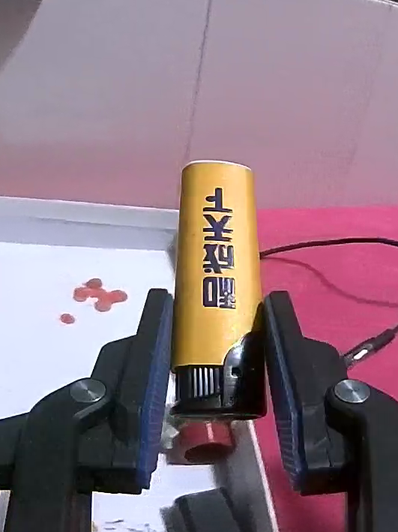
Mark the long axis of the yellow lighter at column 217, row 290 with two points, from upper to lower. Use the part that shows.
column 213, row 161 and column 220, row 419
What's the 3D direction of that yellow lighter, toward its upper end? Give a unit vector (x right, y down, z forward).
x=0.00, y=-0.88, z=0.47
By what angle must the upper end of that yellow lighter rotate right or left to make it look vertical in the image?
Turn it 1 deg right
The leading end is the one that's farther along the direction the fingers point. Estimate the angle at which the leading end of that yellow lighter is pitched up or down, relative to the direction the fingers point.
38 deg up
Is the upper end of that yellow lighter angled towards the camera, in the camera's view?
No
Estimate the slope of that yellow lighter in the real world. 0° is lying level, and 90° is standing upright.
24 deg
